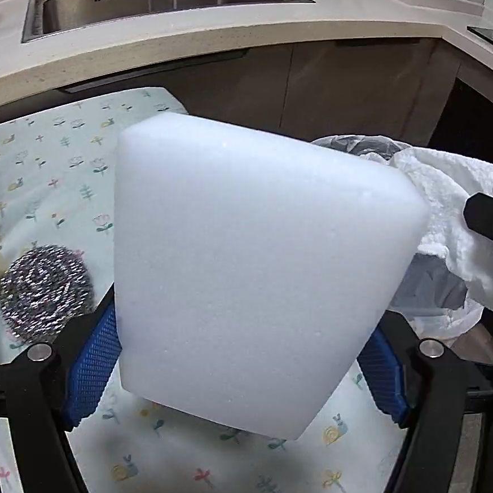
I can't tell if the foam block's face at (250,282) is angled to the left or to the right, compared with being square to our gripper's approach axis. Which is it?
to the left
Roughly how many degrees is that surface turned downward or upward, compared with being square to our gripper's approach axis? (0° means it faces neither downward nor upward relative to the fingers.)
downward by 7°
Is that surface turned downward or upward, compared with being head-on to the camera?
downward
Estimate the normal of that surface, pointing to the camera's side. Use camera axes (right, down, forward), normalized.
x=-0.17, y=0.52, z=-0.84
